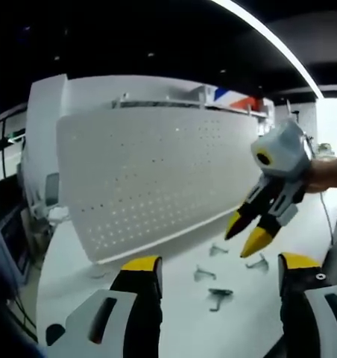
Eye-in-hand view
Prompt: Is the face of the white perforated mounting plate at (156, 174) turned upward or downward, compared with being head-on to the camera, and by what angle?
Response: 5° down

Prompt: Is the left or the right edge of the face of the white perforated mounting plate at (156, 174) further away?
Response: right

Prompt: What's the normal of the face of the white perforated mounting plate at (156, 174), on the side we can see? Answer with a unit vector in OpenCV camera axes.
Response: [0.43, 0.11, -0.90]

